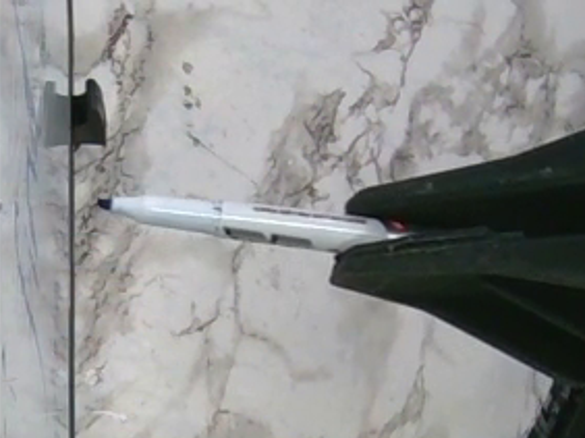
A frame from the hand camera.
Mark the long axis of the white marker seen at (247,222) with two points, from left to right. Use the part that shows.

(98,204) and (405,241)

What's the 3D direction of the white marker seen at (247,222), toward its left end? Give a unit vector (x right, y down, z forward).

(-0.97, -0.15, -0.16)

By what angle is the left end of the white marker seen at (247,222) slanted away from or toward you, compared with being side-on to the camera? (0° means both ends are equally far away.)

7 degrees toward

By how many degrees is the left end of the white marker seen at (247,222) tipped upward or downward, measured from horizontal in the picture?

7 degrees up

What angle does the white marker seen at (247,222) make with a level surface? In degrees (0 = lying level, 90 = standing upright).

29 degrees

